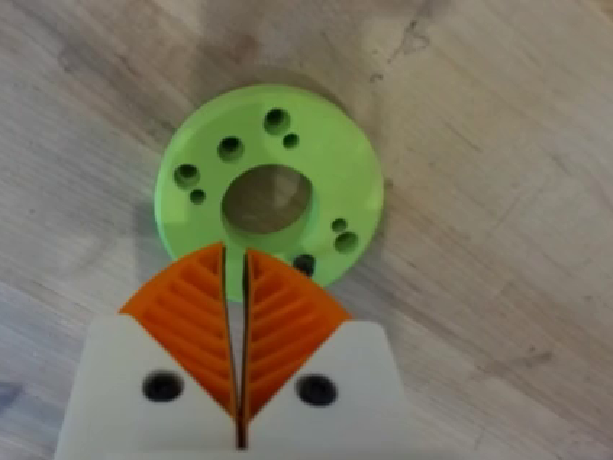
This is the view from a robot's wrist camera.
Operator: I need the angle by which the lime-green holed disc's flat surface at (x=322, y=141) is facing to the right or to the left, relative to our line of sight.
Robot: 13° right
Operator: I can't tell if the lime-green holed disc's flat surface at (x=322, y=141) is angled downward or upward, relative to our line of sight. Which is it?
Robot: Down
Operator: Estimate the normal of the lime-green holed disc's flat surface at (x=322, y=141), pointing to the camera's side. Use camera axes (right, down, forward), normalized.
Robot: [0.19, 0.44, -0.88]
